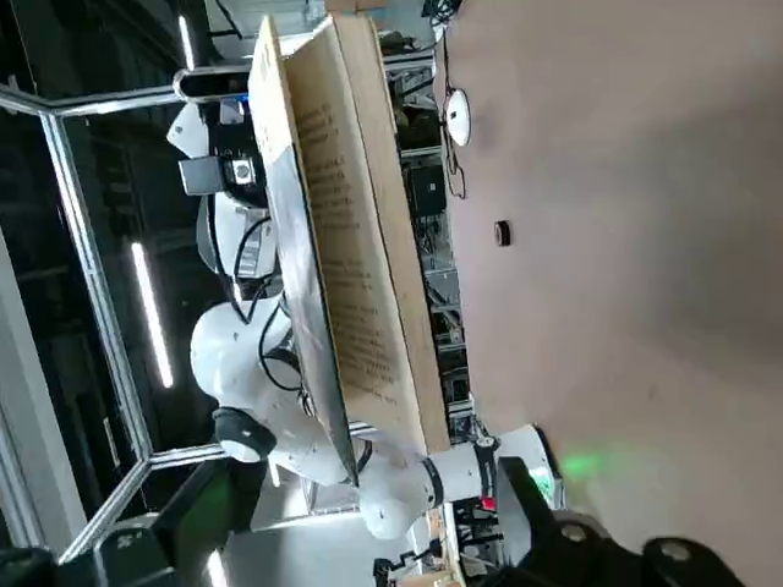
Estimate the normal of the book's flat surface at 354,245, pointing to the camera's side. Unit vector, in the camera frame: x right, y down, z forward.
x=-0.85, y=0.27, z=-0.46
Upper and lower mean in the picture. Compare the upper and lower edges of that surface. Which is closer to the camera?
Upper
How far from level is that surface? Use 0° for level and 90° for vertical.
25°
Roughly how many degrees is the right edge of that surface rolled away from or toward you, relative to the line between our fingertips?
Toward by 58°
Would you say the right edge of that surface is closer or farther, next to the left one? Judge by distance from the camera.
Closer
